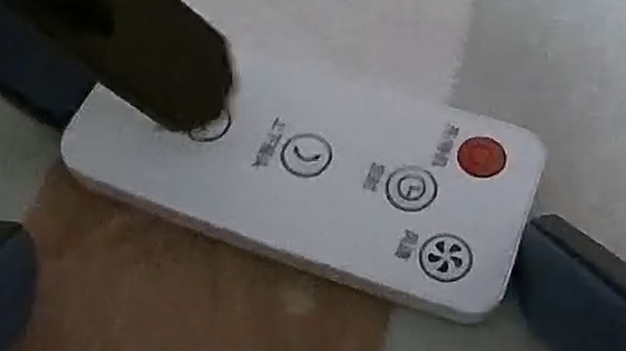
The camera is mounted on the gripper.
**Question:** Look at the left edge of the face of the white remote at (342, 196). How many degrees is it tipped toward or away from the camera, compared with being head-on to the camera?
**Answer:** Toward by 3 degrees

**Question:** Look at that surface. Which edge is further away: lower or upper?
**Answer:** Upper

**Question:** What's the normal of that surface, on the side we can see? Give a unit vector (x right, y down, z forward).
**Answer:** (0.02, -0.49, -0.87)

